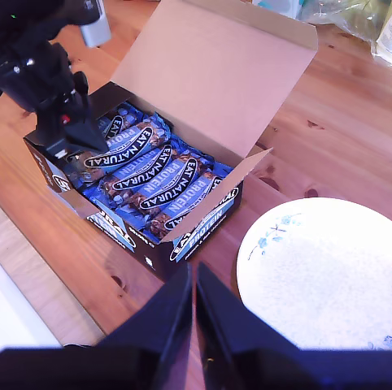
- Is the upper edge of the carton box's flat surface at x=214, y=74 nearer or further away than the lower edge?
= further away
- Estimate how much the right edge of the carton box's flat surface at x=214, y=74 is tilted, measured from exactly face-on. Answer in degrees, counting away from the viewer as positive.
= -22
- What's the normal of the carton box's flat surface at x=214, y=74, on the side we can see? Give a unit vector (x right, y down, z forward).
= x=-0.36, y=-0.20, z=-0.91
